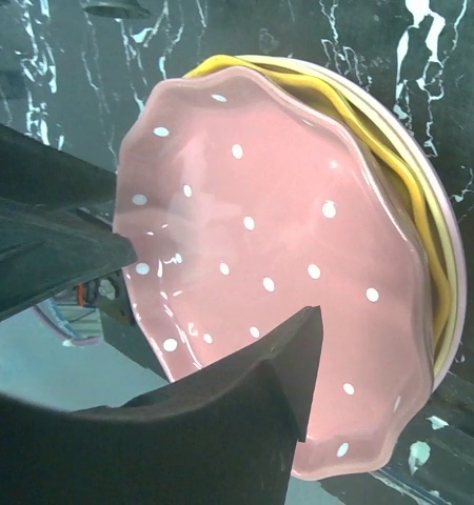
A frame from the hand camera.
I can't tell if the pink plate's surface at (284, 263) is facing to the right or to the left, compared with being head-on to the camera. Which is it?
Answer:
Left
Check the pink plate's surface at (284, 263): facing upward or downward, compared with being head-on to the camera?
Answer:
Down
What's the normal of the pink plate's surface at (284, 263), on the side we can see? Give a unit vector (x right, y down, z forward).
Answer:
(-0.75, 0.30, -0.59)
